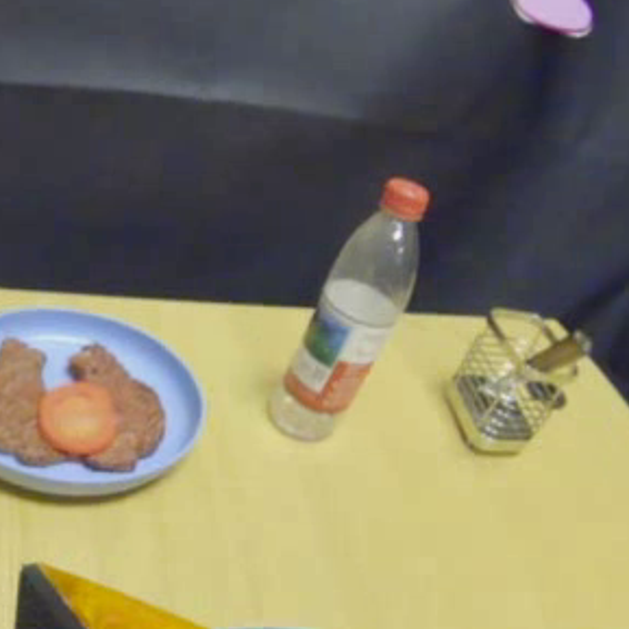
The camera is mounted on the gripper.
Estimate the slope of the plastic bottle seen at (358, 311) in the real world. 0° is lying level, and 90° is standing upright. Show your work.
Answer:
Ends: upper (408, 180); lower (292, 437)
Axis, lower to upper (right, down, forward): [0.35, -0.86, -0.37]
Up: [0.35, -0.83, -0.44]
Result: 86°
